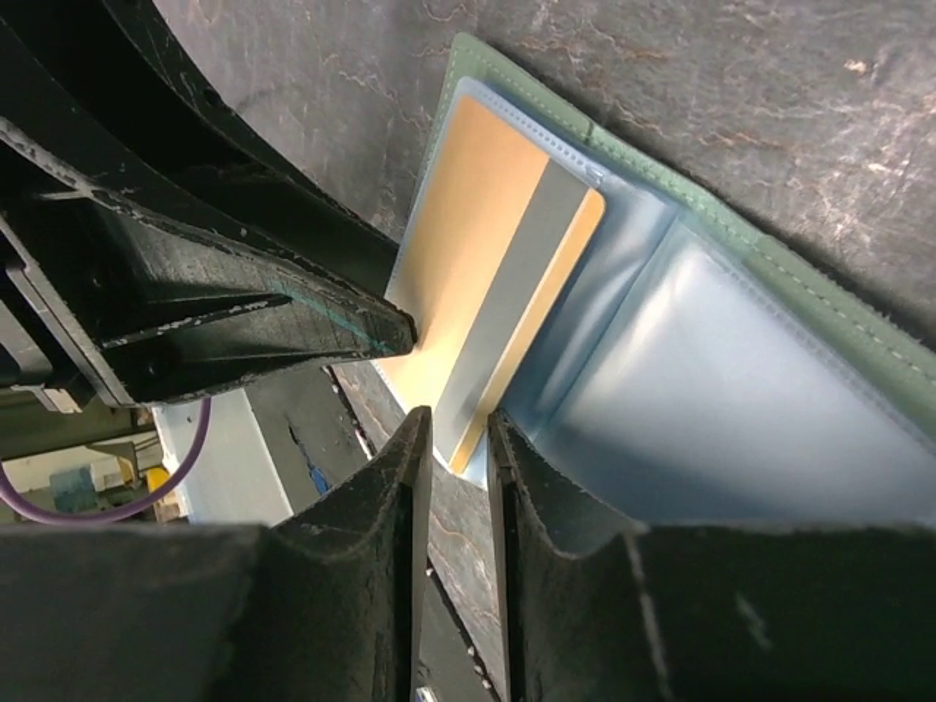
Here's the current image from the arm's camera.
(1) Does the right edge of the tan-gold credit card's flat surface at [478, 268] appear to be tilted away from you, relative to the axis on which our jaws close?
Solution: Nope
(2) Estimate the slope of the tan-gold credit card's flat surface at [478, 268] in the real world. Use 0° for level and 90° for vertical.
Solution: 5 deg
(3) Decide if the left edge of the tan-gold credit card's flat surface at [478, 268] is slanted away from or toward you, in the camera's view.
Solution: Away
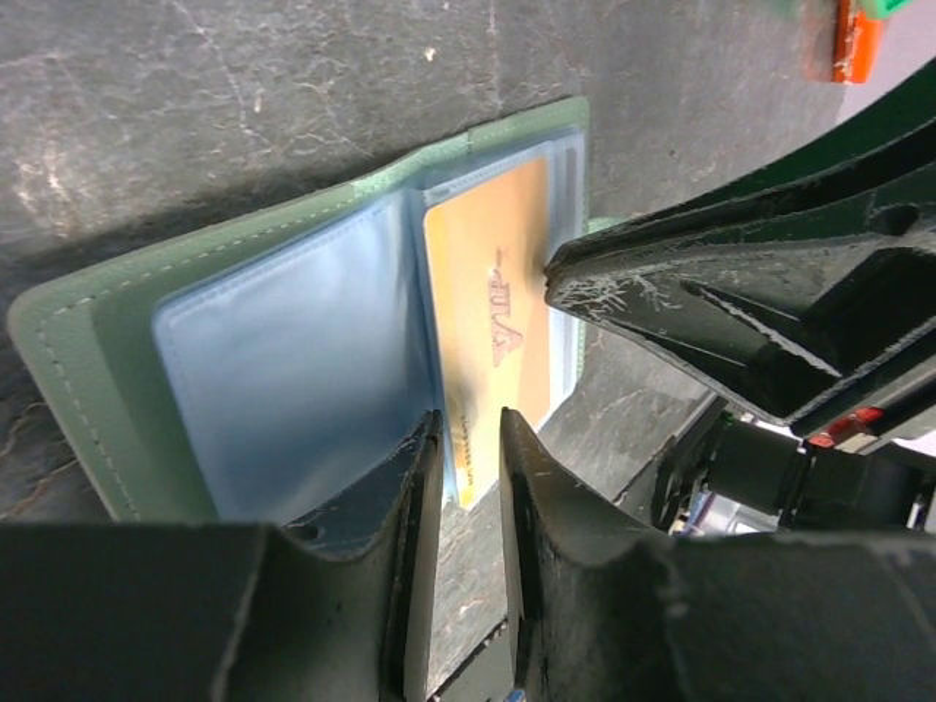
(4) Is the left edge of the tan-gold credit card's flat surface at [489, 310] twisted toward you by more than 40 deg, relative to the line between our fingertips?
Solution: Yep
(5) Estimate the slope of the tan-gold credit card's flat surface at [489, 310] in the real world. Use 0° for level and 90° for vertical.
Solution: 4 deg
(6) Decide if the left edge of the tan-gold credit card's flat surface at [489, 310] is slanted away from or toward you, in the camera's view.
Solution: Toward
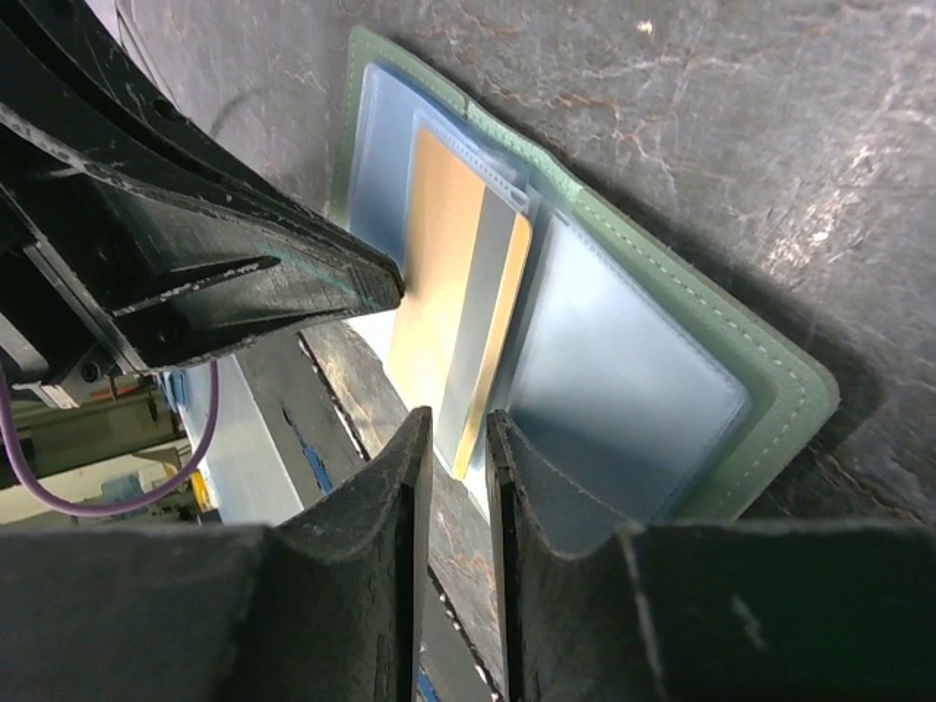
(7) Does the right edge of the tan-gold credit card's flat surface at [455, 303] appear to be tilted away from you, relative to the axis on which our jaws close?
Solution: Nope
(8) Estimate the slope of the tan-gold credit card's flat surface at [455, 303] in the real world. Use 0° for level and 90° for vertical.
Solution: 2 deg
